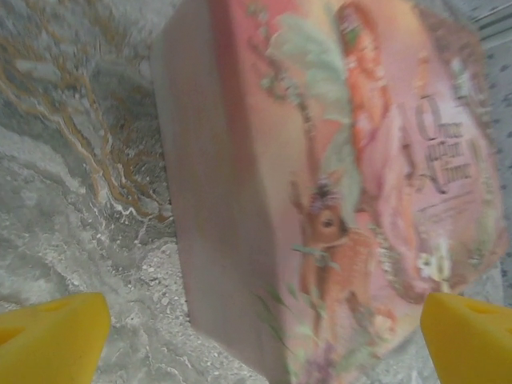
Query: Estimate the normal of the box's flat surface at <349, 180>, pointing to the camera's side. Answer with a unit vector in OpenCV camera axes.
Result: [0.60, -0.07, -0.80]
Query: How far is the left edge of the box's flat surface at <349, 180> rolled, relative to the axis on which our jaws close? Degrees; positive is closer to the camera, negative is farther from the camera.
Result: 38
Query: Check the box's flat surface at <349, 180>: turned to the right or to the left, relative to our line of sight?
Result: to the right
